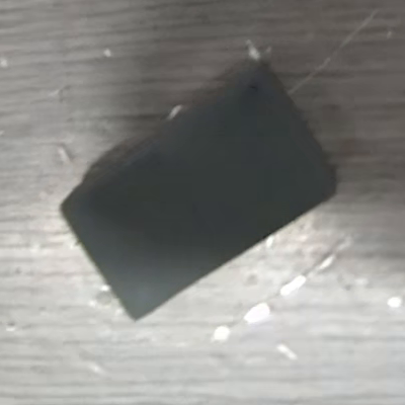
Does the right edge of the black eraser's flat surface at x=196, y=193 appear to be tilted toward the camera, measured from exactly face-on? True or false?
true
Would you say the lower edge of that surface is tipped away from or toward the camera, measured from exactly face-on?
away
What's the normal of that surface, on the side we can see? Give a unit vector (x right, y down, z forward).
[-0.14, 0.45, -0.88]
